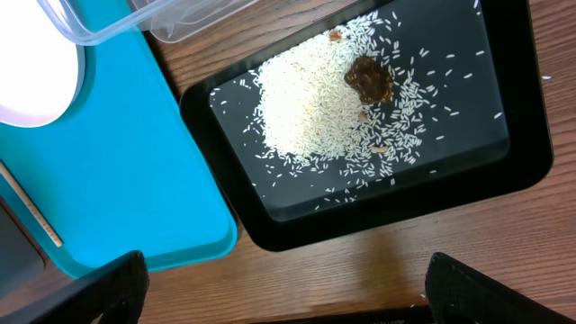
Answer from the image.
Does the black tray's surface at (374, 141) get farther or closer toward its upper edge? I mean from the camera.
Closer.
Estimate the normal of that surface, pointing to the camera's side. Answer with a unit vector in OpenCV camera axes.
(-0.16, 0.41, -0.90)
